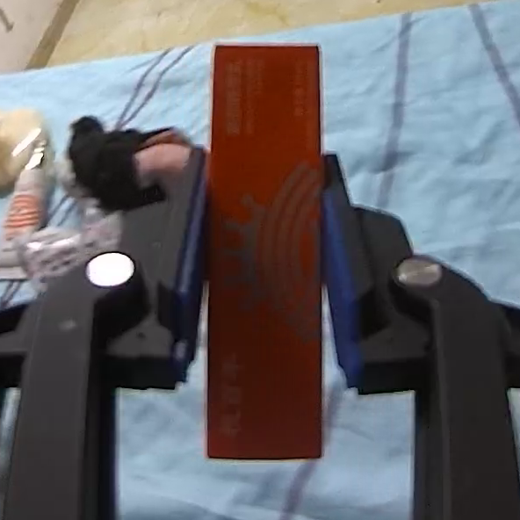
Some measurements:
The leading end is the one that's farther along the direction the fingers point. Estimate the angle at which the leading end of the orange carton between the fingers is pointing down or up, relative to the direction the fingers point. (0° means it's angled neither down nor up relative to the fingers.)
52 deg up
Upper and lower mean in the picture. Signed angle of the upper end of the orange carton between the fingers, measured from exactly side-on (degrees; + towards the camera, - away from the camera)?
0
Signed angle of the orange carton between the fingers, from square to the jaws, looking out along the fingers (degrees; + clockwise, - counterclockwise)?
1
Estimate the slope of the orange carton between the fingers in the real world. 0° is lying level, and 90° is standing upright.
31 deg
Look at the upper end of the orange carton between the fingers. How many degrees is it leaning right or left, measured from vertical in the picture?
1 deg right
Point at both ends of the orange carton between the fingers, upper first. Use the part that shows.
[267, 46] and [263, 459]
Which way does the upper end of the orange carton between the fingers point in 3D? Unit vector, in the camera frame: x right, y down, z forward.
[0.01, -1.00, 0.00]
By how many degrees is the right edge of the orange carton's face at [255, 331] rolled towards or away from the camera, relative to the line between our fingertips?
1 deg away
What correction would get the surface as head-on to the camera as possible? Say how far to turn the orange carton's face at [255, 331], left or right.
Turn it 1 deg left
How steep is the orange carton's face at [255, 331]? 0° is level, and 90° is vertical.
37 deg
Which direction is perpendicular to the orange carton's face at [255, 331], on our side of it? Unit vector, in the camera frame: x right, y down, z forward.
[0.02, 0.00, -1.00]
